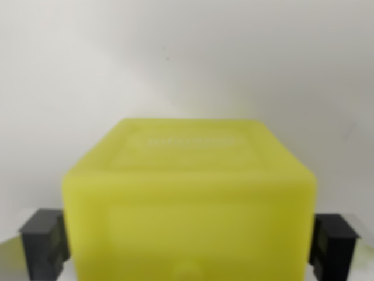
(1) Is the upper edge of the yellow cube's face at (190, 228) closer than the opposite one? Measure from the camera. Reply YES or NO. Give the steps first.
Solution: Normal (right, down, forward): [-0.02, 0.28, -0.96]
Result: YES
